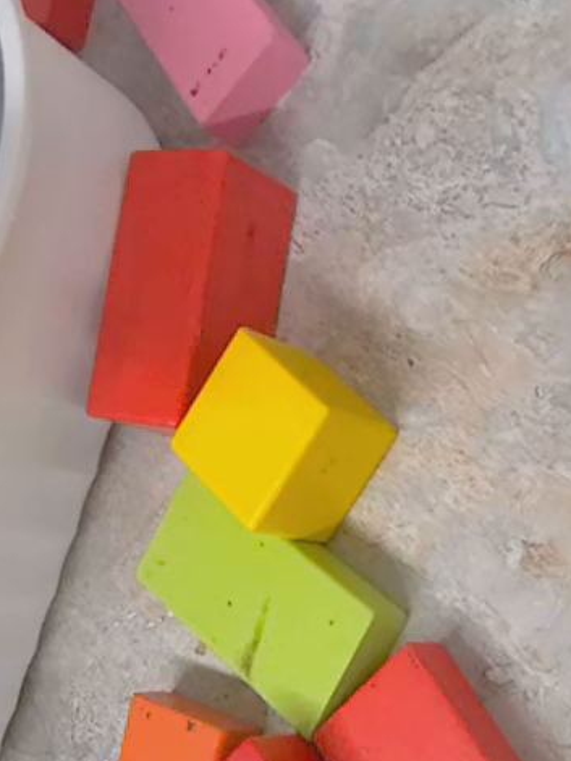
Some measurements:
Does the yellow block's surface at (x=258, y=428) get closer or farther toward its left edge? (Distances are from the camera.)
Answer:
Farther.
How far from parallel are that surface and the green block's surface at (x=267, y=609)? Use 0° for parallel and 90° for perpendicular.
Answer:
1°.
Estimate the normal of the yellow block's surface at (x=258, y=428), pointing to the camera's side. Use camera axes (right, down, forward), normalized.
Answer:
[-0.57, -0.16, -0.81]
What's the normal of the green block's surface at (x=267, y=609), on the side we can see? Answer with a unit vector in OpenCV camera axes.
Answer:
[-0.58, -0.17, -0.80]
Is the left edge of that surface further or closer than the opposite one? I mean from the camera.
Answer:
Further.
